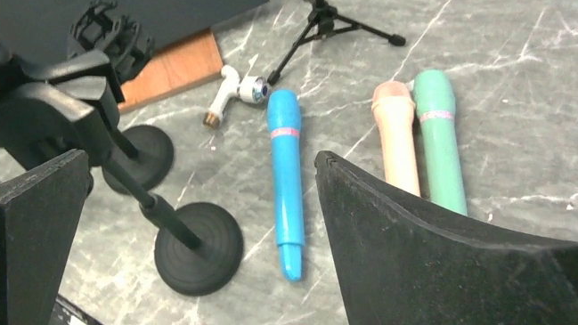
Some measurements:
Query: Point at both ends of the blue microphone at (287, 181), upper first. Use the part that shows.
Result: (281, 90) and (293, 280)
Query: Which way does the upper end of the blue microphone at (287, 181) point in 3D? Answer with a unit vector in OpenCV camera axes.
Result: [-0.05, -0.92, 0.38]
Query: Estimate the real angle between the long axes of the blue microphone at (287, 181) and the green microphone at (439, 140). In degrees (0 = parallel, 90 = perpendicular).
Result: 7°
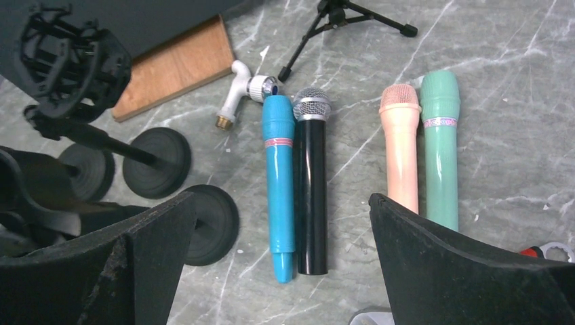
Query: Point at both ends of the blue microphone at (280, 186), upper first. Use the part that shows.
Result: (276, 95) and (285, 282)
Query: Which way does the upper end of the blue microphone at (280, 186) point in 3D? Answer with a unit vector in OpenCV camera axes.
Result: [-0.05, -0.98, 0.19]
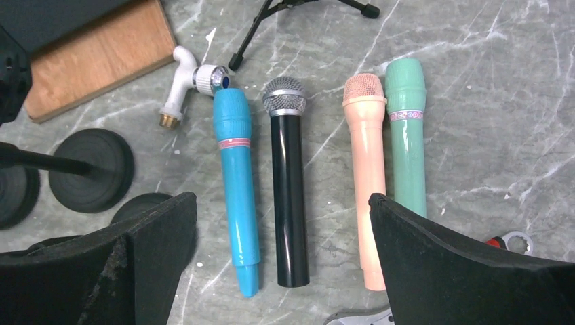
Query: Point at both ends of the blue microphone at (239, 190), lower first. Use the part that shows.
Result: (249, 297) and (230, 88)
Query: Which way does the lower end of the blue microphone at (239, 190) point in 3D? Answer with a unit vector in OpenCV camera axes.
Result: [0.11, 0.99, -0.09]
